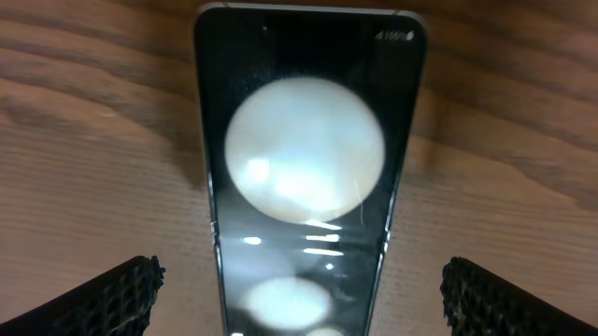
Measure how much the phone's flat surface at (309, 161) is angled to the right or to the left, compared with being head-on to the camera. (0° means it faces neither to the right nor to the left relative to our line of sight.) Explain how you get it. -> Normal (right, down, forward): [0.00, 0.43, -0.90]
Result: right by 2°
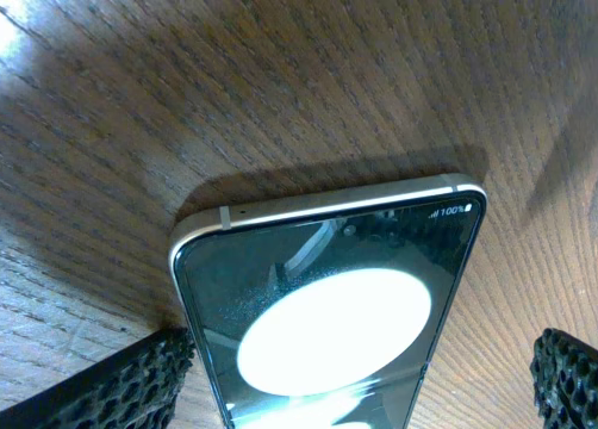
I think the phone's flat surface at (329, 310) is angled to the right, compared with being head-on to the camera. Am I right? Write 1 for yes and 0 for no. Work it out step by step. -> Normal (right, down, forward): [0.23, 0.60, -0.77]
Result: 1
